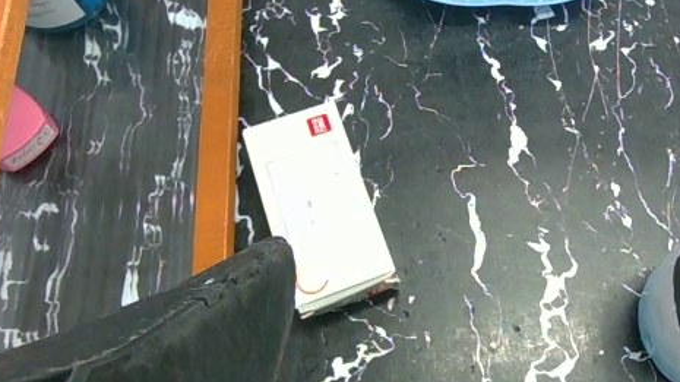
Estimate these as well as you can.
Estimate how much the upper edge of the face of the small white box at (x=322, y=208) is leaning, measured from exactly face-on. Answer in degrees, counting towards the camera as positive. -21
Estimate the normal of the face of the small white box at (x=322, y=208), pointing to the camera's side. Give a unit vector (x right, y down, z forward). x=-0.16, y=-0.38, z=-0.91
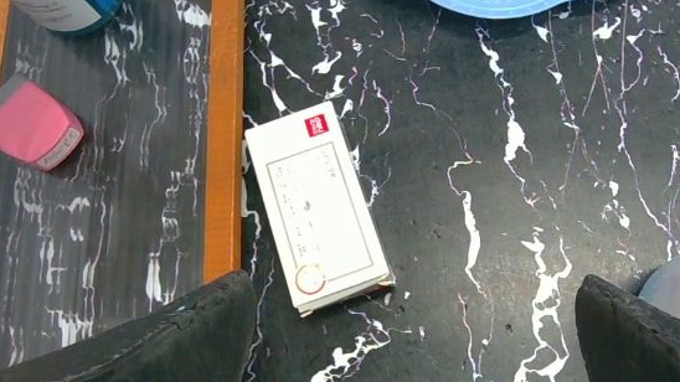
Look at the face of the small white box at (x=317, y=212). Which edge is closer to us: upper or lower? lower
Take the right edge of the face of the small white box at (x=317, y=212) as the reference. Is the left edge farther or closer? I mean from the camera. farther
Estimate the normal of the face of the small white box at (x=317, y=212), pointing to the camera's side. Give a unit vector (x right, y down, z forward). x=-0.21, y=-0.31, z=-0.93
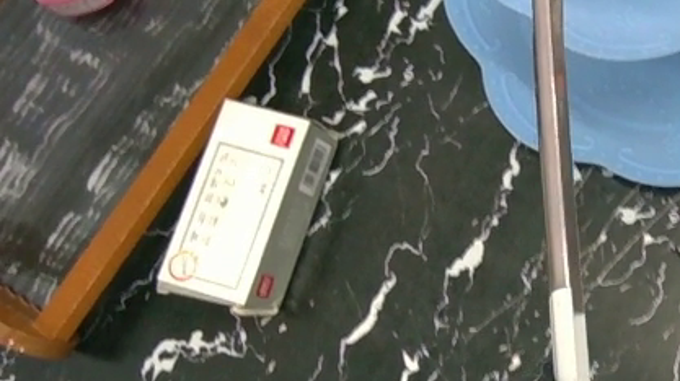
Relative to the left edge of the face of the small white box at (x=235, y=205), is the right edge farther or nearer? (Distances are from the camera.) nearer
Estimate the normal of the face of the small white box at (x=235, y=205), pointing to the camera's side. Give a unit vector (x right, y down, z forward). x=-0.46, y=-0.26, z=-0.85
